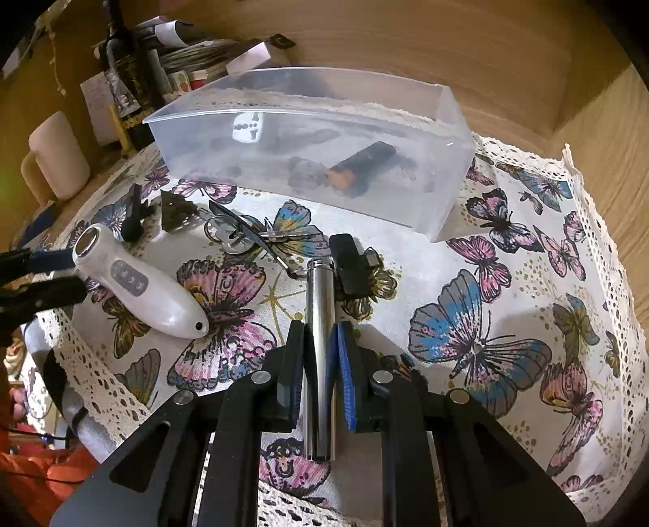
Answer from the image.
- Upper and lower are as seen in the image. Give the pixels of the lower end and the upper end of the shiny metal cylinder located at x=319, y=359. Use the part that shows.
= x=318, y=460 and x=319, y=257
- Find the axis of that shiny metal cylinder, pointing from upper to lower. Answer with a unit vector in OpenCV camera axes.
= [0.01, 0.82, -0.58]
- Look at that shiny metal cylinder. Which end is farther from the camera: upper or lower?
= Upper
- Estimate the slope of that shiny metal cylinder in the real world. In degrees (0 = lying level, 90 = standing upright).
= 0 degrees
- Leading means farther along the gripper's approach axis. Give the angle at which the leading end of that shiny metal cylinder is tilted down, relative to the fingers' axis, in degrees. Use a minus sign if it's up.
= -41
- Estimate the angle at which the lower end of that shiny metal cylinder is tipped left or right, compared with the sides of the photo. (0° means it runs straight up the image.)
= 0 degrees
